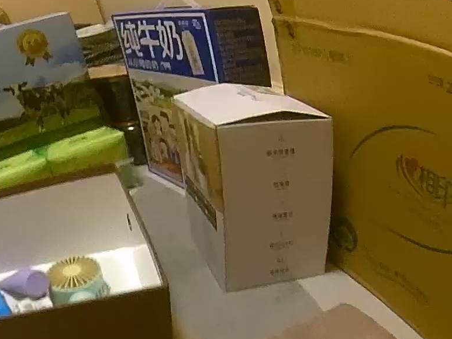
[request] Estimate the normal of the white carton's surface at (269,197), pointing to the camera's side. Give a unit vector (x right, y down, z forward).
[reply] x=0.38, y=0.33, z=-0.86
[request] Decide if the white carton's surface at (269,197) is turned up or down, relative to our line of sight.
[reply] Down
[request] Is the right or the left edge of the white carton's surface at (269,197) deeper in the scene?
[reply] The right edge
